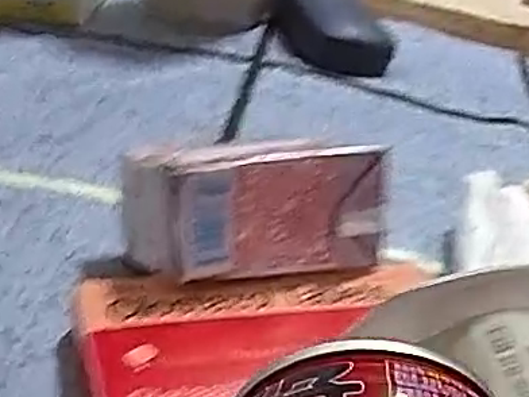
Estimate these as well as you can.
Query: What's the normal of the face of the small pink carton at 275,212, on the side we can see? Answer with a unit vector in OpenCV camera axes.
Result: x=0.39, y=0.10, z=-0.92
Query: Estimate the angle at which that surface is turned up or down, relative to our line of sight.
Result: 7 deg down
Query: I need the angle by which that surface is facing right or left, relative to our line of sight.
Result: 24 deg right
